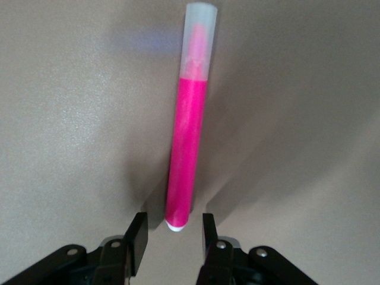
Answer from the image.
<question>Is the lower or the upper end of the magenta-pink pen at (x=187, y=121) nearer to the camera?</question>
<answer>upper</answer>
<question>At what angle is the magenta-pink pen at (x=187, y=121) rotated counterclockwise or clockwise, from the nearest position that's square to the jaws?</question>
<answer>CW by 8 deg</answer>
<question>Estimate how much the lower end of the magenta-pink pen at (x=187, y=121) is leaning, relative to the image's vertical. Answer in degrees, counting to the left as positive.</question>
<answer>7</answer>
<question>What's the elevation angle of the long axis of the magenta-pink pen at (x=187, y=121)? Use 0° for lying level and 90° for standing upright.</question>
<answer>1 deg</answer>
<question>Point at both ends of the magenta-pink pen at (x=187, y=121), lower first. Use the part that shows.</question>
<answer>(x=174, y=231) and (x=202, y=2)</answer>
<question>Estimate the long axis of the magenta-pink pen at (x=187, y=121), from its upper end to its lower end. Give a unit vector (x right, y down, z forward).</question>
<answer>x=-0.12, y=0.95, z=0.30</answer>
